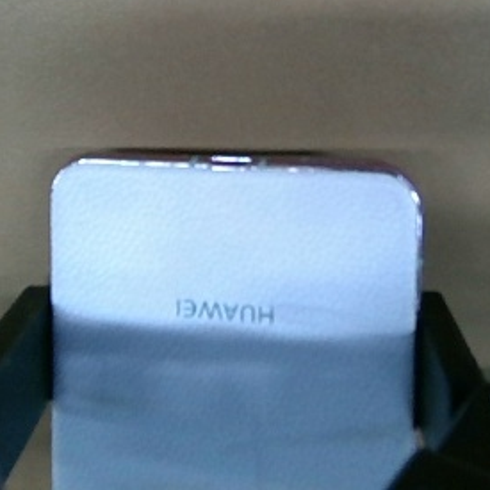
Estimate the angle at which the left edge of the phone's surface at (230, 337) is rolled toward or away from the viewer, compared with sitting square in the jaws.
Away from the viewer by 5 deg
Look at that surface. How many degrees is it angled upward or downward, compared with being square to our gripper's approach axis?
Upward by 8 deg
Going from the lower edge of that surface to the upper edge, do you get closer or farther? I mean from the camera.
Closer
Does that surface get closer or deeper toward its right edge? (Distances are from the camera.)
Closer
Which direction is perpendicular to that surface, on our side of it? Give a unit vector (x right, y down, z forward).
x=-0.13, y=0.24, z=-0.96
